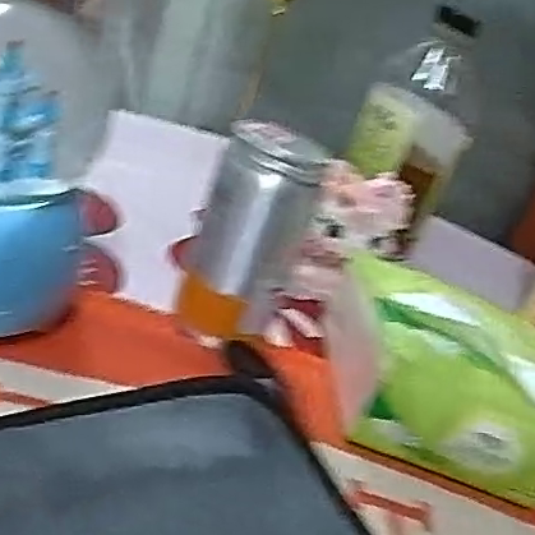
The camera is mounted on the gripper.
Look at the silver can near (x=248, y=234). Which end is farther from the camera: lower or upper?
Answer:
lower
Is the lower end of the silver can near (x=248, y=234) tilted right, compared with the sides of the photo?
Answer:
no
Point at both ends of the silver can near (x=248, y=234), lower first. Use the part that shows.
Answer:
(x=208, y=340) and (x=285, y=129)
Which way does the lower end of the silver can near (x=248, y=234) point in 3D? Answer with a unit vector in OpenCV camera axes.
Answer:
(-0.37, 0.87, 0.33)
